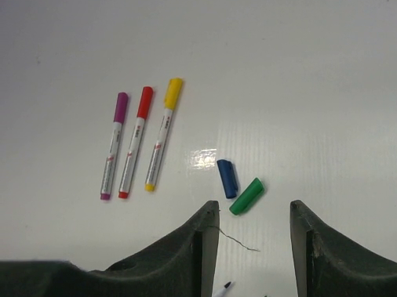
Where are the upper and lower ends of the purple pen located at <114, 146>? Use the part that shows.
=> <124, 92> and <104, 200>
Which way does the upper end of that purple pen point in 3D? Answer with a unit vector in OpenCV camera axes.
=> [0.13, -0.95, 0.29]
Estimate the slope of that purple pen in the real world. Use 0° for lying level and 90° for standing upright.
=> 0°
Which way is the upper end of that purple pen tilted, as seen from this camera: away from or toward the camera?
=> away
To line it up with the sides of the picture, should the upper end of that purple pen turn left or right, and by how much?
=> turn it left by 11°
